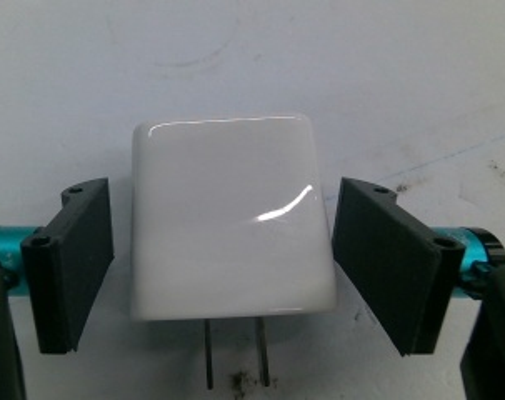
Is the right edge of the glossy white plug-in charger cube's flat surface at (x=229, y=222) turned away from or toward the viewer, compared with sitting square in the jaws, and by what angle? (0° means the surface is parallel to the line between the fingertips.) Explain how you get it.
Normal (right, down, forward): (0.15, -0.27, -0.95)
Line between the fingertips: (0.99, 0.00, 0.16)
Result: Toward by 1°.
